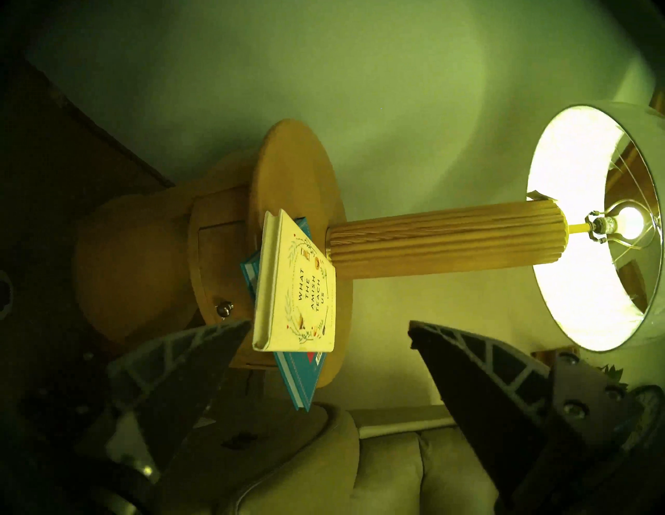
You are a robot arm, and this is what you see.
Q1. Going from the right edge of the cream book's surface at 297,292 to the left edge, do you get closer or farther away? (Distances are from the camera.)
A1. Closer.

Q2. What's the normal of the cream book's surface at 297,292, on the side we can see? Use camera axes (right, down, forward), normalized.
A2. [0.96, -0.08, -0.26]

